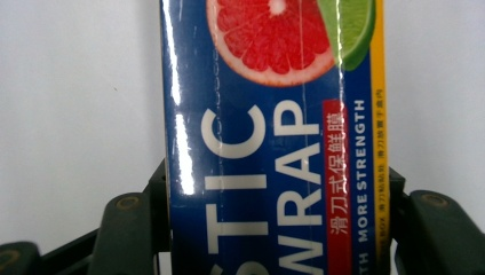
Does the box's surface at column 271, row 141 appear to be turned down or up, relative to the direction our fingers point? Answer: Up.
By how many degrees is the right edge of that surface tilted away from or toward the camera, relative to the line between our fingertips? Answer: Toward by 2°.
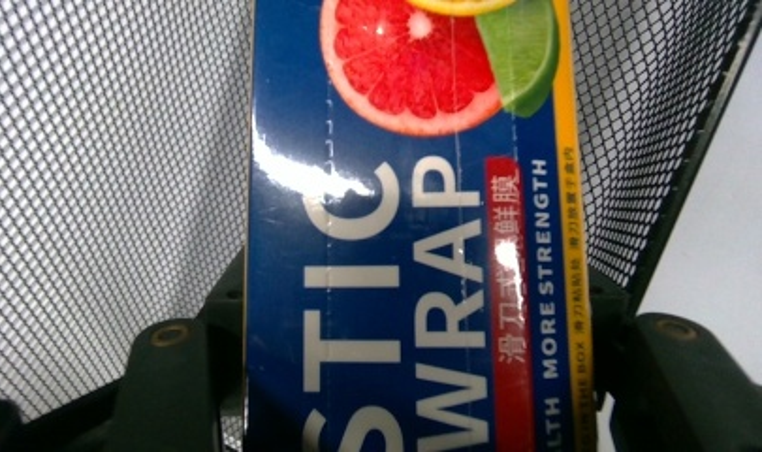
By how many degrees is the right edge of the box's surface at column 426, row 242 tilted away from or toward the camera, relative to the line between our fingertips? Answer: Toward by 4°.
